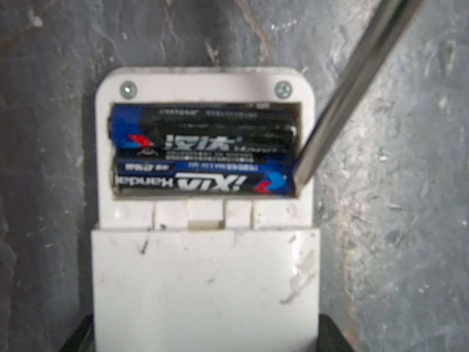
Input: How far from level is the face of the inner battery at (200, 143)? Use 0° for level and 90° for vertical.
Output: 3°.
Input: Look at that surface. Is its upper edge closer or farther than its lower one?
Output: Closer.
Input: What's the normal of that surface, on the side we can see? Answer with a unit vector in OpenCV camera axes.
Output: [0.10, 0.23, -0.97]
